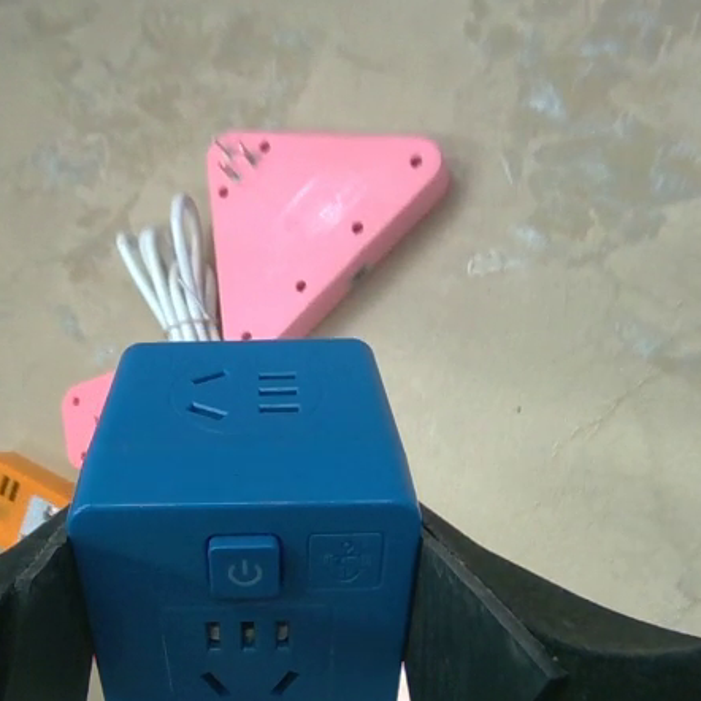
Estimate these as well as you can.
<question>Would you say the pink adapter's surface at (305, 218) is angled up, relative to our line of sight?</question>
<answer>Yes</answer>
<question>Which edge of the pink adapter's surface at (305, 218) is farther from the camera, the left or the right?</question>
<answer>Left</answer>
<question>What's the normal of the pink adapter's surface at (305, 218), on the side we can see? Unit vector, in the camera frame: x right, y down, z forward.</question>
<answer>x=-0.27, y=-0.18, z=-0.95</answer>
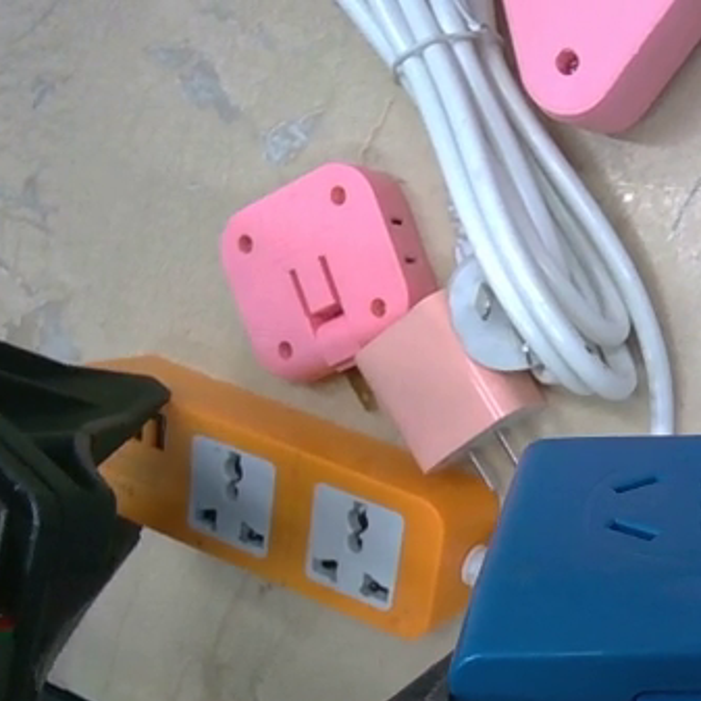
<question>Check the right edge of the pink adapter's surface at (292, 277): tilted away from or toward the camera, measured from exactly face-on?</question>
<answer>Toward</answer>
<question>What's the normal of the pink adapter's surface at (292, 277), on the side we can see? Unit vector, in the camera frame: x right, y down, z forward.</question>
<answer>x=-0.62, y=0.07, z=-0.78</answer>
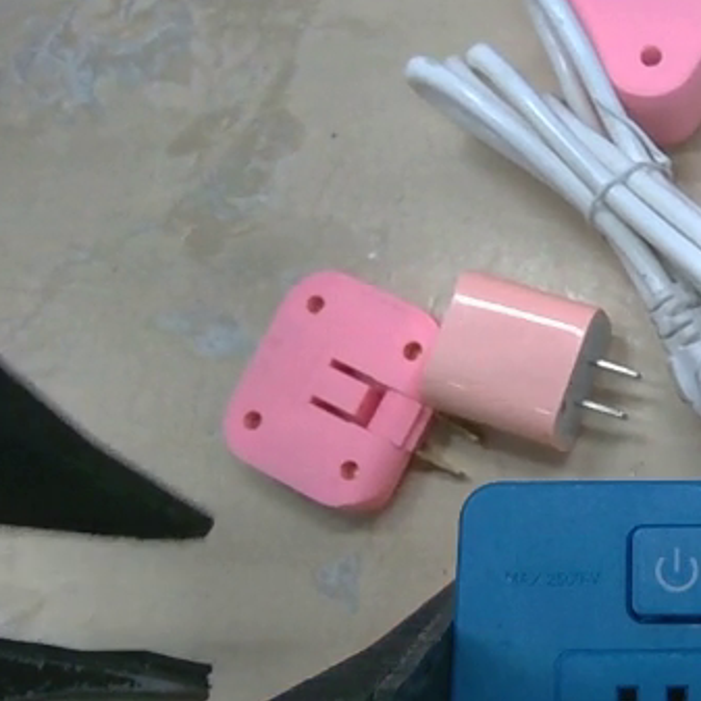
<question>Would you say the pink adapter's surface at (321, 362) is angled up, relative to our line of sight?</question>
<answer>Yes</answer>
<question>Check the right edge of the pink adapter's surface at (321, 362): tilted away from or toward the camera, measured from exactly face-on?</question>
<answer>Toward</answer>
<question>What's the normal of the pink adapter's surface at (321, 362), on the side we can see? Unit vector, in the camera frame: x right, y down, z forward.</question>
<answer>x=-0.44, y=-0.27, z=-0.86</answer>
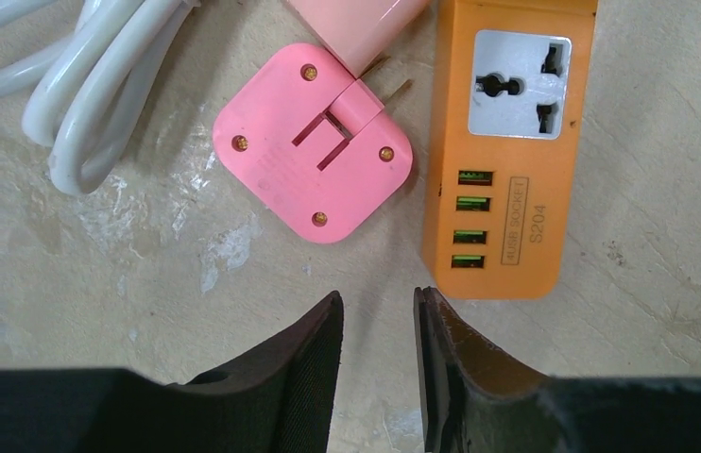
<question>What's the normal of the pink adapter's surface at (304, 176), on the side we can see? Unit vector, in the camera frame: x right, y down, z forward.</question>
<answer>x=-0.04, y=0.24, z=-0.97</answer>
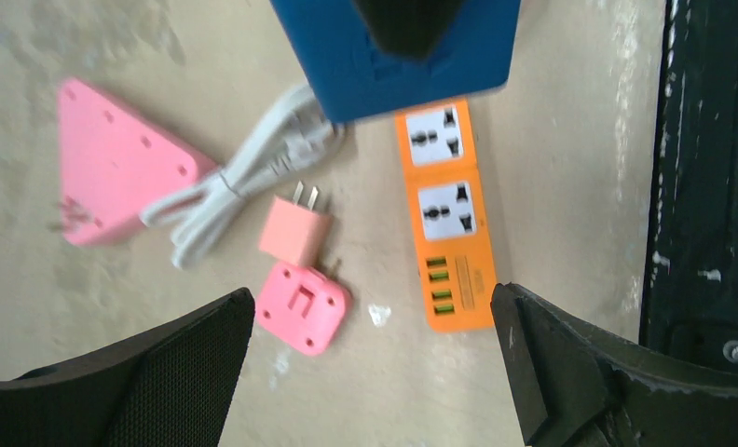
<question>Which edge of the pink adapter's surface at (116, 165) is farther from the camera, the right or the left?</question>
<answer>Left</answer>
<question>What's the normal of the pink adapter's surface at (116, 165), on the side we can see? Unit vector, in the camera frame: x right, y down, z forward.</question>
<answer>x=-0.29, y=-0.02, z=-0.96</answer>
